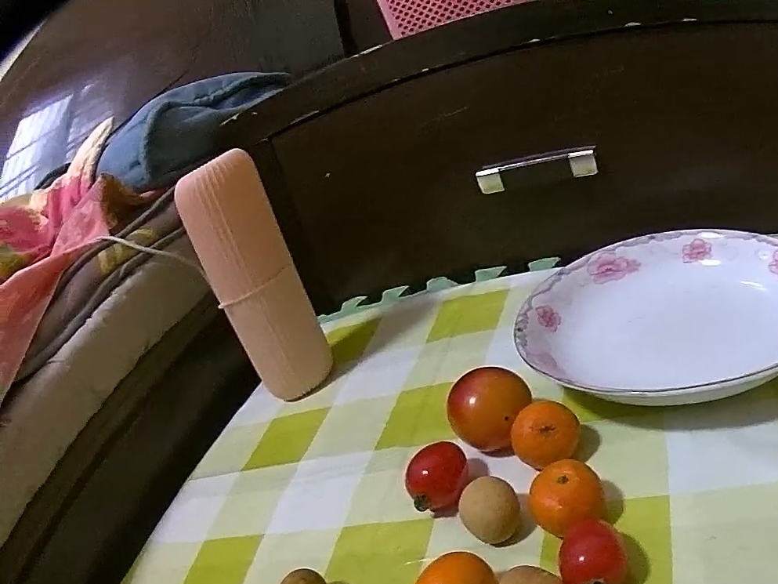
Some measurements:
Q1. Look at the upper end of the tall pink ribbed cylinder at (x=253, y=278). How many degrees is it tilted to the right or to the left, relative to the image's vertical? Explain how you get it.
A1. Ends: upper (x=209, y=161); lower (x=306, y=393)
Result: 23 degrees to the left

